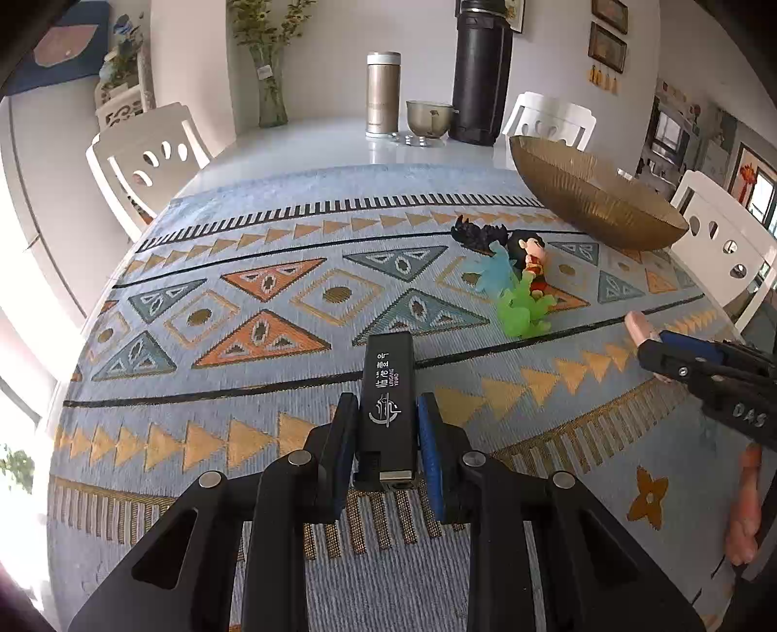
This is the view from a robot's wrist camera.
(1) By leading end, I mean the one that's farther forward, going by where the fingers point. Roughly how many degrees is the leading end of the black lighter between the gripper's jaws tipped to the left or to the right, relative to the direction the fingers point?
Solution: right by 2 degrees
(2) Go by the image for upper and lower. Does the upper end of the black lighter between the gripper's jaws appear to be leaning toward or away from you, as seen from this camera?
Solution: away
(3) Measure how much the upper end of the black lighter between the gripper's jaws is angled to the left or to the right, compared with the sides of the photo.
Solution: right by 2 degrees
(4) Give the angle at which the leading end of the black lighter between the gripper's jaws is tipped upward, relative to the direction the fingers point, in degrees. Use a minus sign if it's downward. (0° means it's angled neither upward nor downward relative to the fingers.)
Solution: 24
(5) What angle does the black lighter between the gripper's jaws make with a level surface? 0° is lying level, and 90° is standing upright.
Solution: 8 degrees
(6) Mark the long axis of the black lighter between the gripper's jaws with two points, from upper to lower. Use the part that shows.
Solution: (389, 331) and (383, 492)
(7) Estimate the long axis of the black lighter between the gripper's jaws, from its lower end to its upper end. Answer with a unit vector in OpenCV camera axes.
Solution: [0.02, -0.61, 0.79]
